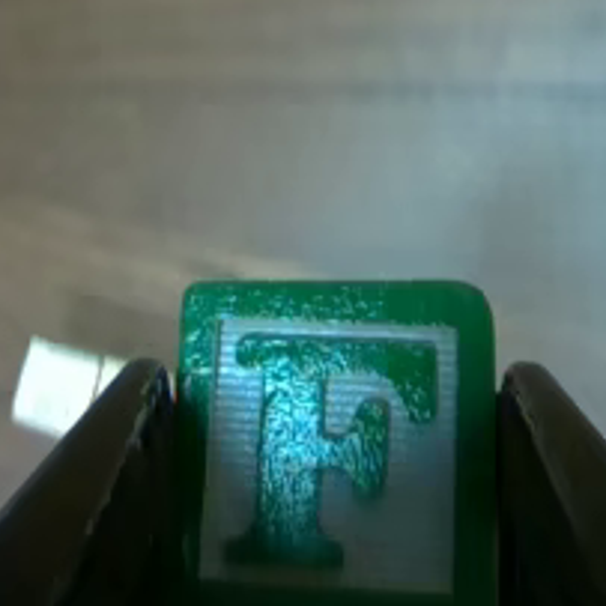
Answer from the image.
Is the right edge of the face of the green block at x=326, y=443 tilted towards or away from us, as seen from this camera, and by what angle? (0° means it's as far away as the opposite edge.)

towards by 4 degrees

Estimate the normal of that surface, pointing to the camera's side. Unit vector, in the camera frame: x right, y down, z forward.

[-0.09, -0.06, -0.99]

